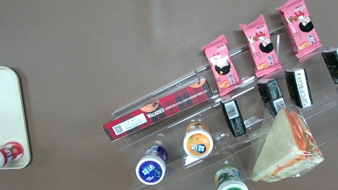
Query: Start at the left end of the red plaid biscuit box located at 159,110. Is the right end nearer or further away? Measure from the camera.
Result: Nearer
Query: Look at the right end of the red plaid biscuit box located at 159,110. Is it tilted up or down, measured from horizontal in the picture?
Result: Up
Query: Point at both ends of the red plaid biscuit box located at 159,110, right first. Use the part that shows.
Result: 210,88 and 105,133
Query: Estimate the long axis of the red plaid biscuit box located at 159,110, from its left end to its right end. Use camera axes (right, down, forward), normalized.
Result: [0.90, -0.40, -0.15]
